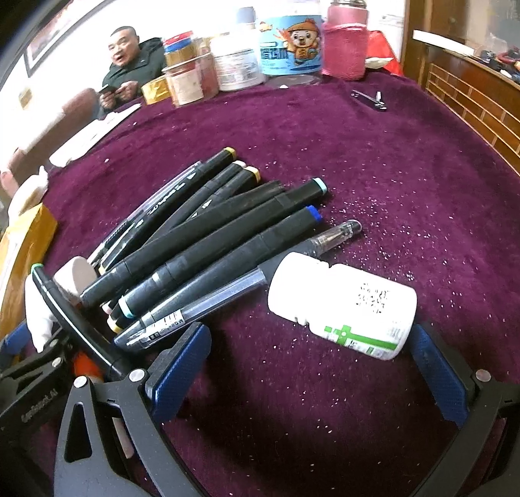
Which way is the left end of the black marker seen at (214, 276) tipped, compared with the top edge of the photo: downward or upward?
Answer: down
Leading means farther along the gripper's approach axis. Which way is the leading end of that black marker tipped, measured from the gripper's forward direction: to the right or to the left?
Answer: right
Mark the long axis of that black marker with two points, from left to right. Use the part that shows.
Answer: (114, 343) and (319, 214)
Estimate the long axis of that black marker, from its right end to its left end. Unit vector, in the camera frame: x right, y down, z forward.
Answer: (-0.85, 0.50, -0.18)
